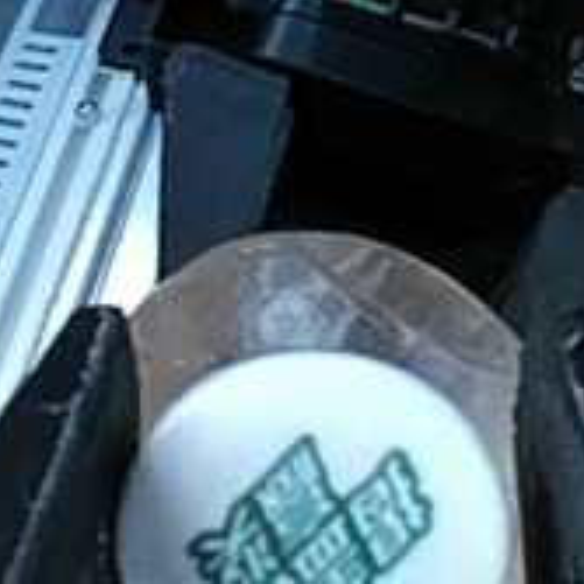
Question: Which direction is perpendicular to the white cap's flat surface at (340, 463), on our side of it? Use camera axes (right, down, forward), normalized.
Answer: (-0.09, -0.25, -0.96)

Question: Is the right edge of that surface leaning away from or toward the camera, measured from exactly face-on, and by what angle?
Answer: Toward by 3°.

